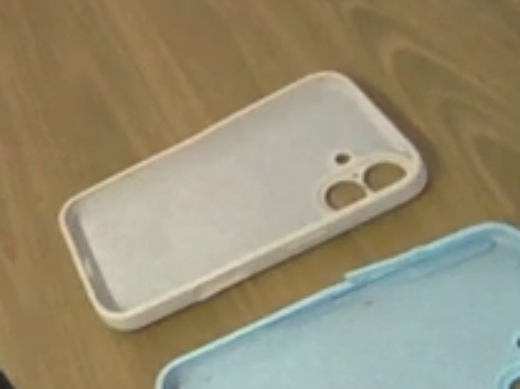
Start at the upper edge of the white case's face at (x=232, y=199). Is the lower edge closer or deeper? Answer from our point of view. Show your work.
Normal (right, down, forward): [-0.27, -0.55, -0.79]
Result: Closer
